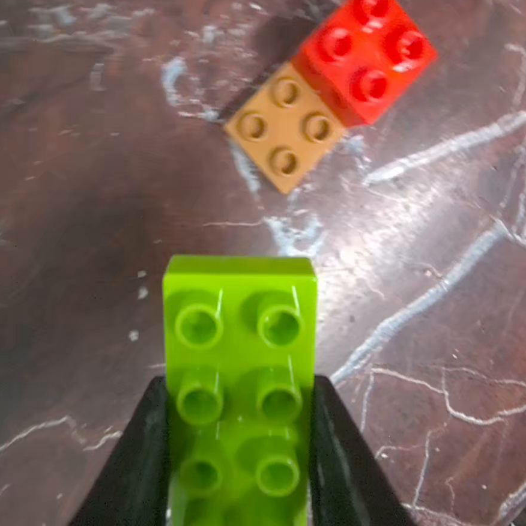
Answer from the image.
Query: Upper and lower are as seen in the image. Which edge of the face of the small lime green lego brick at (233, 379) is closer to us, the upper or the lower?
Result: the upper edge
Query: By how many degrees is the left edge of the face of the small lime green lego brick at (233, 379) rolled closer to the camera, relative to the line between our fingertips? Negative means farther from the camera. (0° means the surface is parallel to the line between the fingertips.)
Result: -1
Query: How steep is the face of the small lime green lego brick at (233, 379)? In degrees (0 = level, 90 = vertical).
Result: 8 degrees
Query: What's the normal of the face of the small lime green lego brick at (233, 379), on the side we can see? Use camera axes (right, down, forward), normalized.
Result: x=0.05, y=0.33, z=-0.94
